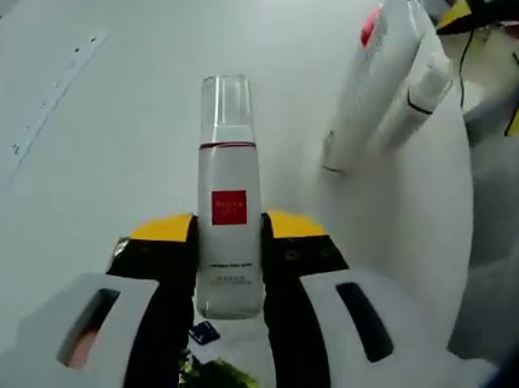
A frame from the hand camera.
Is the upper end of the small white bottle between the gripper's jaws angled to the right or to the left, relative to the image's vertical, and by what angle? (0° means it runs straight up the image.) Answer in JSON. {"direction": "left", "degrees": 2}
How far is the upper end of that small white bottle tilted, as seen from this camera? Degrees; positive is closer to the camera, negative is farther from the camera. -13
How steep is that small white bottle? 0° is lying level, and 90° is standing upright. 4°
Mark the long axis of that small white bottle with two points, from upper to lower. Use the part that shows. (223, 76) and (231, 319)
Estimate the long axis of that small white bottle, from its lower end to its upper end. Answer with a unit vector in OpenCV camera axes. (-0.08, -0.98, 0.19)
